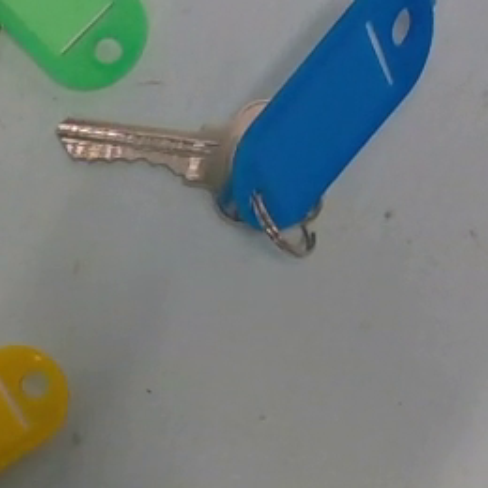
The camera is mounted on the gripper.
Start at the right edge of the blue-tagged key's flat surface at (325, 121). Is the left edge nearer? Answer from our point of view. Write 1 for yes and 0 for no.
1
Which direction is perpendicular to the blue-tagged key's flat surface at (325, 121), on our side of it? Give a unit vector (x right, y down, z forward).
[0.65, 0.08, -0.76]
